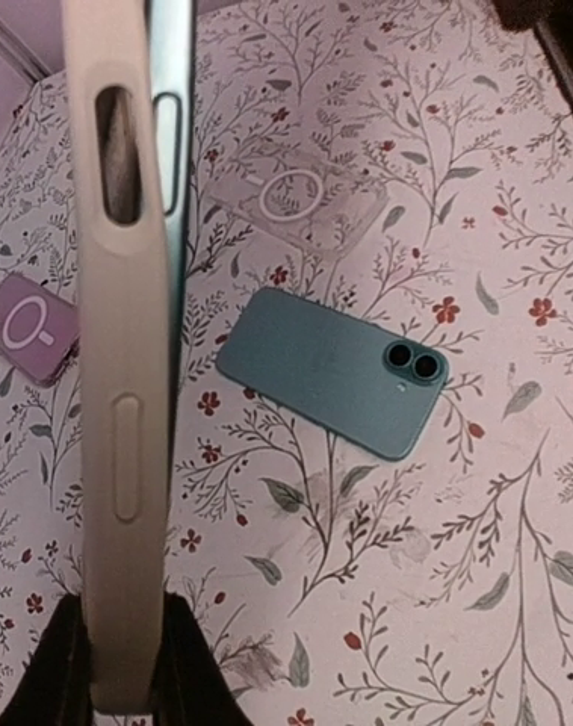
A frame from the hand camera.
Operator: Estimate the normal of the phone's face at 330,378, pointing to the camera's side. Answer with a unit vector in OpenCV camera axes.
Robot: x=-0.30, y=-0.37, z=-0.88
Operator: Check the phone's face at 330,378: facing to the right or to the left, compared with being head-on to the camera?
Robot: to the left
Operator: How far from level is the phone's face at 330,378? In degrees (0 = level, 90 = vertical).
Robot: 2 deg
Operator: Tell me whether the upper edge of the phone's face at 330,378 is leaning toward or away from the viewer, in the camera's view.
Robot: away from the viewer
